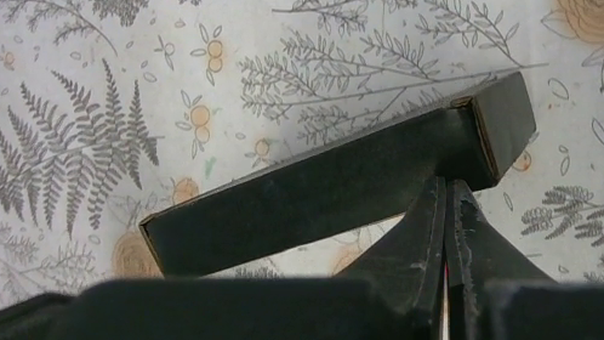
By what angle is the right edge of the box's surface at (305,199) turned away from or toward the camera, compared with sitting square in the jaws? Toward by 15°.
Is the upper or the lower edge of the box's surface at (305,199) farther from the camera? Lower.
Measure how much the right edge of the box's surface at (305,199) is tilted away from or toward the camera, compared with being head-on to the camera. Toward by 31°.
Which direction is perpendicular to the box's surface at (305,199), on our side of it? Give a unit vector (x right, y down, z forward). x=-0.51, y=0.24, z=-0.83
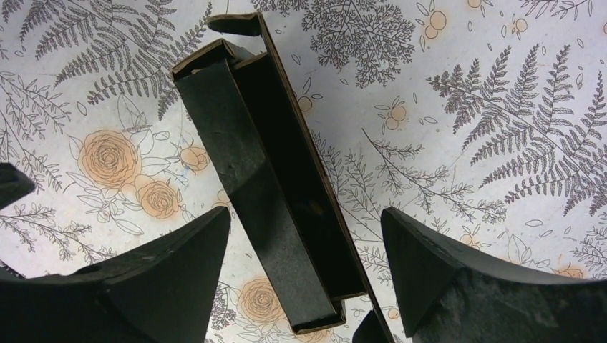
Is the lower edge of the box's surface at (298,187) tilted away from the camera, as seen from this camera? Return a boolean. True
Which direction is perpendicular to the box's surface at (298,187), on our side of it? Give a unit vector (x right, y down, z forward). x=0.02, y=0.21, z=-0.98
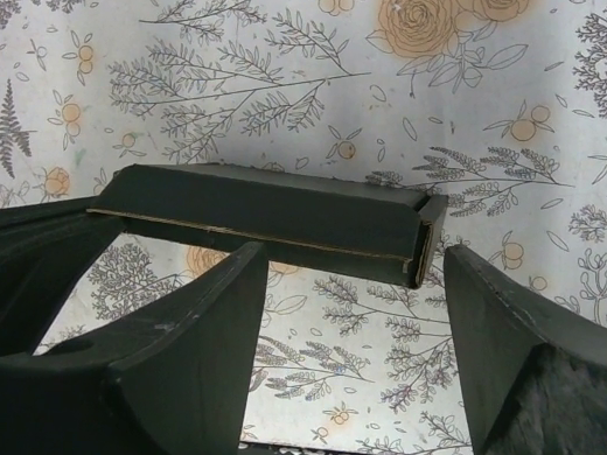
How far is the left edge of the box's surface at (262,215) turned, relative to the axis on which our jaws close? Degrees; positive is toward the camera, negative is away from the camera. -4
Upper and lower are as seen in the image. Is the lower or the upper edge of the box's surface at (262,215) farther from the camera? Upper.
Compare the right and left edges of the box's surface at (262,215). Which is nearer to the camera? Right.
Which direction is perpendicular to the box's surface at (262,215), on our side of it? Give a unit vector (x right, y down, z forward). x=-0.17, y=-0.54, z=-0.82
